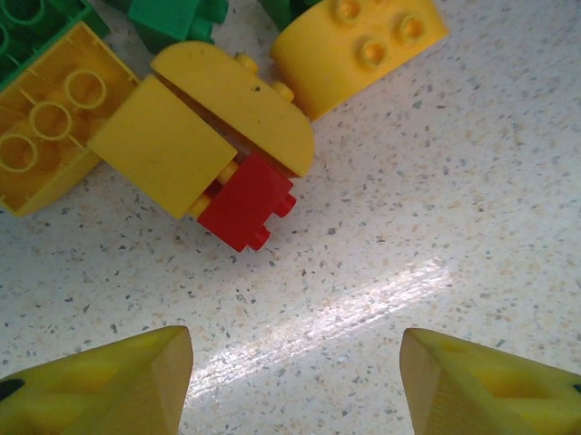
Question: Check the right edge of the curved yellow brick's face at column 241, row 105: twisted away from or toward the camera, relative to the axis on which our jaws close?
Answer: Away from the camera

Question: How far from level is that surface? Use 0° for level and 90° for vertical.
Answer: 0°

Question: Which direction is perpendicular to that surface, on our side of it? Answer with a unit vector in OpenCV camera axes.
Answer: [0.16, 0.10, -0.98]

